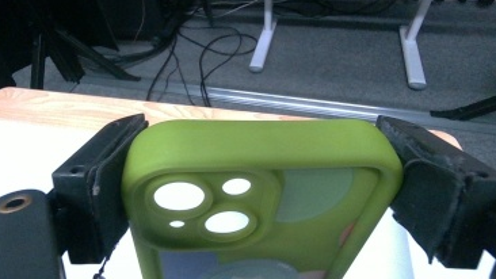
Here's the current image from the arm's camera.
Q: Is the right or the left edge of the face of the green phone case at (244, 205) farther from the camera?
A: Right.
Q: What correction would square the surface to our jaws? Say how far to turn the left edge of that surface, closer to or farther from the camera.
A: Turn it 5° farther from the camera.
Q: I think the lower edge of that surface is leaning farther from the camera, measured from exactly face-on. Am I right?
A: Yes.
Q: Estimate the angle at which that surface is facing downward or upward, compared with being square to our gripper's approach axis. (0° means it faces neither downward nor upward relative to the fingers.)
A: 18° down.
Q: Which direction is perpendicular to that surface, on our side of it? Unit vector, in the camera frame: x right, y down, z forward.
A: [0.15, 0.65, -0.75]
